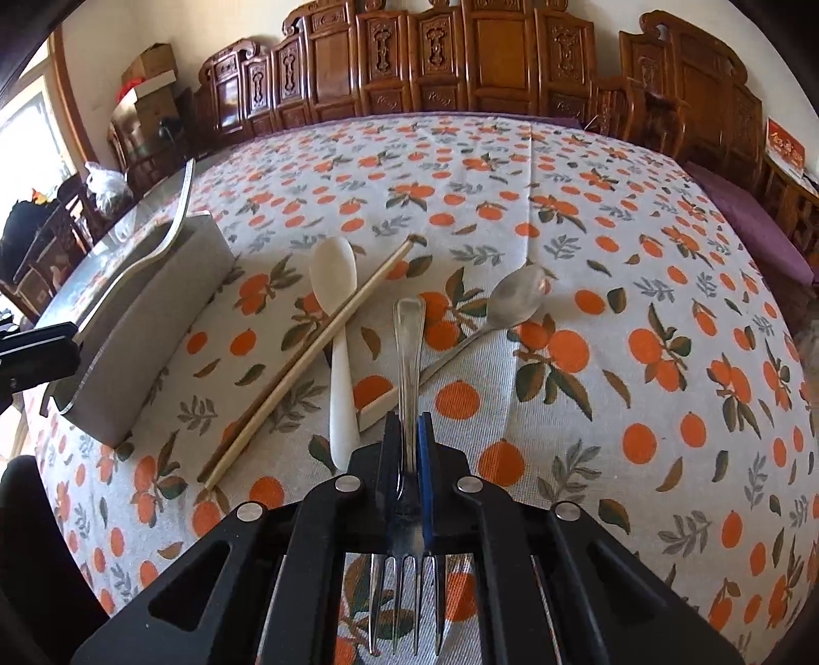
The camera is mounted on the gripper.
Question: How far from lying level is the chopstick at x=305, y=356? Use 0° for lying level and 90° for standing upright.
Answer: 5°

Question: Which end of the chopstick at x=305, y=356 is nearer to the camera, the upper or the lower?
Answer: the lower end

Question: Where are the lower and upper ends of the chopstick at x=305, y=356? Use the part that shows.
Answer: x=202, y=485 and x=420, y=234

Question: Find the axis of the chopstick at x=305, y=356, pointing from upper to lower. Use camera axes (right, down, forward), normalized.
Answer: [-0.58, 0.72, -0.38]

